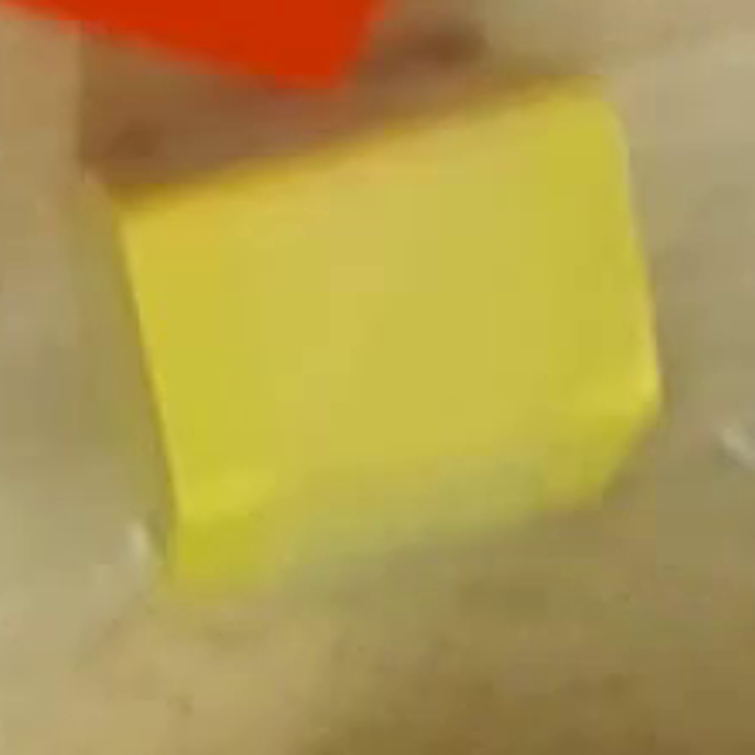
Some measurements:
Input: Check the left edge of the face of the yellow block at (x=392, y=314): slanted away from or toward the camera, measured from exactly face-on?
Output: toward the camera
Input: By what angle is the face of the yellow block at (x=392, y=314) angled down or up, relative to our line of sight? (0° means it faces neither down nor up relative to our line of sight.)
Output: up by 4 deg
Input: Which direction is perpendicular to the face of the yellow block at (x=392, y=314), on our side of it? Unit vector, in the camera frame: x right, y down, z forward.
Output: x=0.22, y=-0.05, z=-0.97
